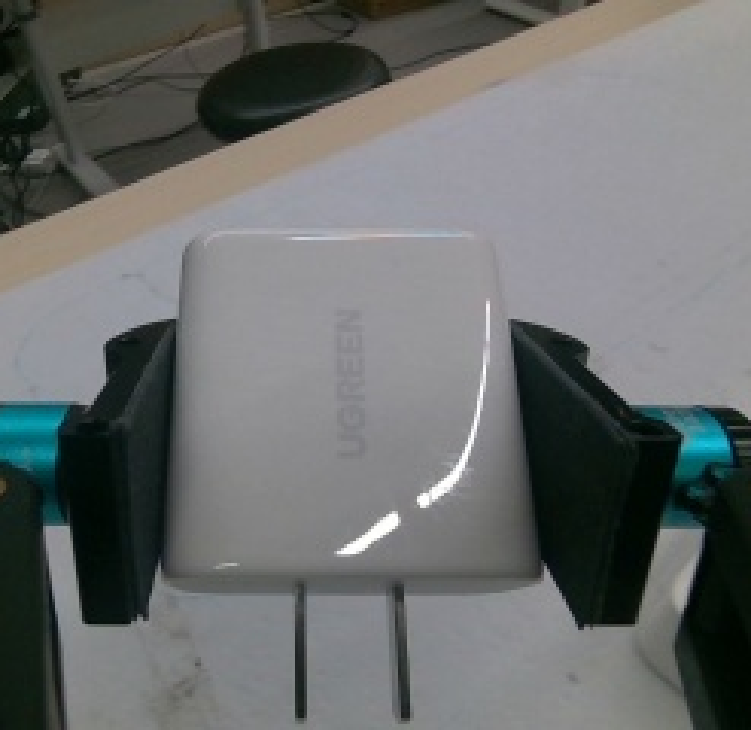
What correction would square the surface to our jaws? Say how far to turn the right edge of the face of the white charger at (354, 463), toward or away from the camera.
0°

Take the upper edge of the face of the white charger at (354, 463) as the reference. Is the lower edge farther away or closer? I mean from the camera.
closer

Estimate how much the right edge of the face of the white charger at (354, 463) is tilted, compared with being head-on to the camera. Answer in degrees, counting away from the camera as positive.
6

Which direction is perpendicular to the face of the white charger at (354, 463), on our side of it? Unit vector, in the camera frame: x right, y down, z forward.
x=0.13, y=-0.39, z=-0.91

